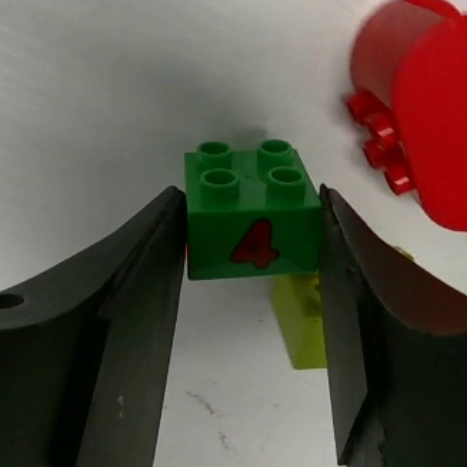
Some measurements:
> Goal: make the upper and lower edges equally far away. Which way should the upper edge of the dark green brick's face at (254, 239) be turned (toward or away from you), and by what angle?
turn it away from me by 33°
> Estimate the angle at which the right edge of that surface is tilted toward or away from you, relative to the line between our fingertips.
away from me by 9°
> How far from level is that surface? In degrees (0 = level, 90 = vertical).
5°
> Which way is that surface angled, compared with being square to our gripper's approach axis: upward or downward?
upward
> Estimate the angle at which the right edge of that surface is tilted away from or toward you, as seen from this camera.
away from me by 8°
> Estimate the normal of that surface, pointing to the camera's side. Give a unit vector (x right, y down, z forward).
x=0.08, y=0.53, z=-0.84
